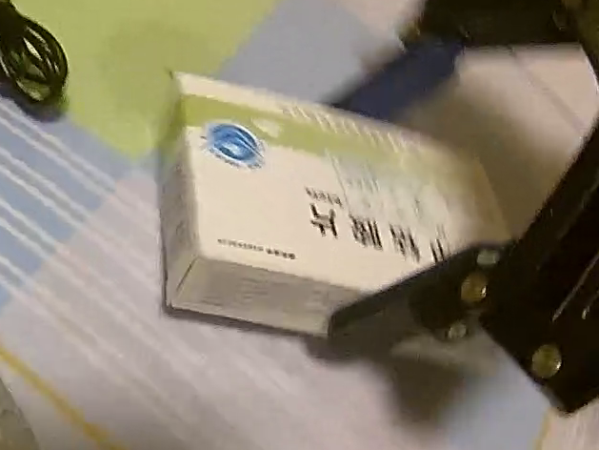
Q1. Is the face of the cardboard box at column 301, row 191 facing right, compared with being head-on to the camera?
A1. yes

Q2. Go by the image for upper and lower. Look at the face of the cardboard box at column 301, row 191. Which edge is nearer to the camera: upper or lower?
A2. lower

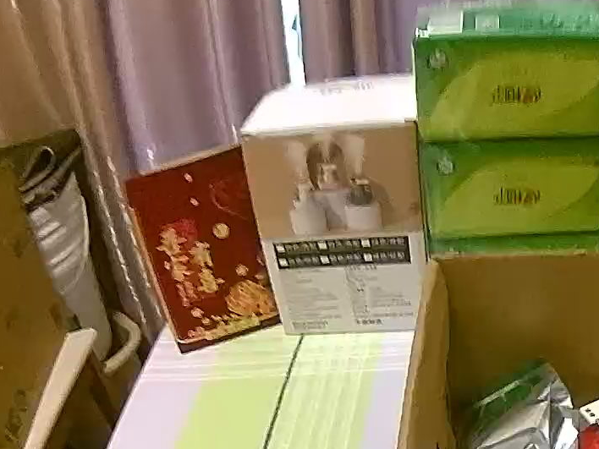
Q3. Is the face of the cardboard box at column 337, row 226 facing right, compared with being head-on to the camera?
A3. no

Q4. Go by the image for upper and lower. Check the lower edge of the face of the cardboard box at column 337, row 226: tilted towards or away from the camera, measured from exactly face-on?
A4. away

